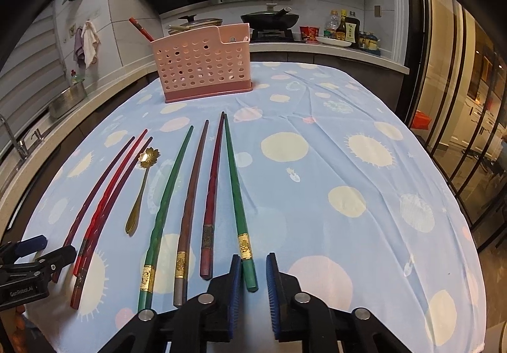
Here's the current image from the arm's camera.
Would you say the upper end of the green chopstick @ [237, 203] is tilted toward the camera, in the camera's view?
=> no
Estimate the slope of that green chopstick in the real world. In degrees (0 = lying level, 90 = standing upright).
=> 1 deg
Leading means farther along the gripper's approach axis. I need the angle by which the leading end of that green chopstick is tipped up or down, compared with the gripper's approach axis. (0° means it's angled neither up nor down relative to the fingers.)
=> 38 deg up
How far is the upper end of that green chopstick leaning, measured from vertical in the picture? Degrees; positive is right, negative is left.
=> -9
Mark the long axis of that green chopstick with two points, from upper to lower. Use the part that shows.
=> [225, 114] and [252, 292]
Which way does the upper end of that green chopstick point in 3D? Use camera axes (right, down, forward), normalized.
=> x=-0.16, y=-0.66, z=0.73
